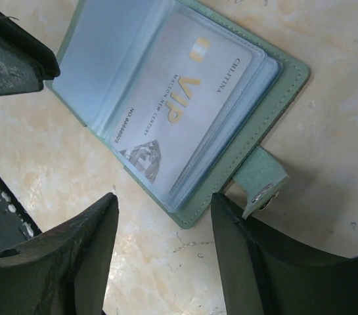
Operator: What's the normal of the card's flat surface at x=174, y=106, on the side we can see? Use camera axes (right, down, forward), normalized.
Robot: x=-0.56, y=0.02, z=-0.83
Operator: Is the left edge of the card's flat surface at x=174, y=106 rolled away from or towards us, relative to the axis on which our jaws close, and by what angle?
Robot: 35° away
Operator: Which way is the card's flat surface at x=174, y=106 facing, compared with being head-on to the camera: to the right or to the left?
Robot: left
